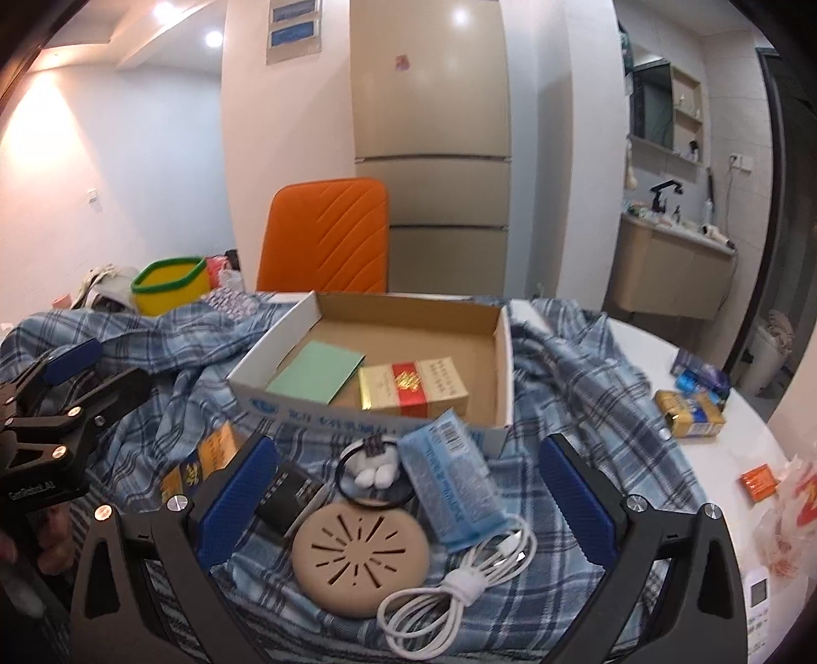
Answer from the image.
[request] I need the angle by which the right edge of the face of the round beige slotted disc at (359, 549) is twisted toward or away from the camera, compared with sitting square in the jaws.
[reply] toward by 1°
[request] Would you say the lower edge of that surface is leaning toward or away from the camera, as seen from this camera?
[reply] toward
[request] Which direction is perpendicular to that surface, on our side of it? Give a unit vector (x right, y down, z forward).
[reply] (-0.02, -0.87, -0.50)
